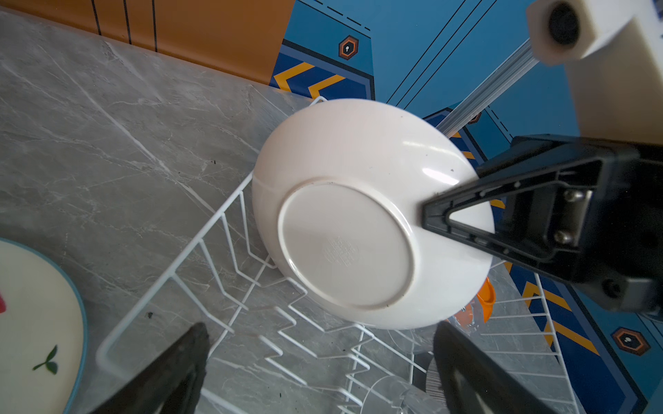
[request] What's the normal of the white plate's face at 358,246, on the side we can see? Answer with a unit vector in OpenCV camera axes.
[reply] x=-0.32, y=0.45, z=-0.83
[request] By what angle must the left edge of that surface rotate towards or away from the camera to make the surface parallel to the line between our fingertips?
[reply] turn it 21° towards the camera
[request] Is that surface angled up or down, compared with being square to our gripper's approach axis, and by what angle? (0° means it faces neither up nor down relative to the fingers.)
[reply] 1° down
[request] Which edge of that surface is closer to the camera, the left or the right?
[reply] the right edge
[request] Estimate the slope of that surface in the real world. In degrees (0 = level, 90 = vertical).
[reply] 77°
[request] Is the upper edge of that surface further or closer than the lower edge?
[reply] closer
